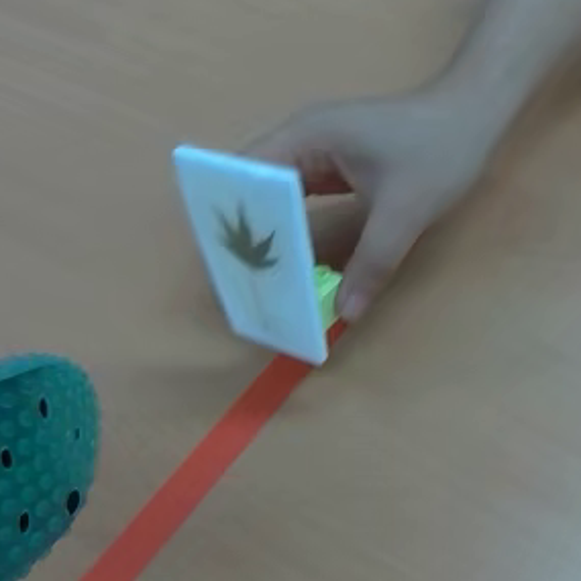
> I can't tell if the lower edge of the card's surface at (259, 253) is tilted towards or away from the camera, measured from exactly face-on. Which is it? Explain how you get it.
Normal (right, down, forward): (-0.56, 0.57, -0.61)
Result: Away
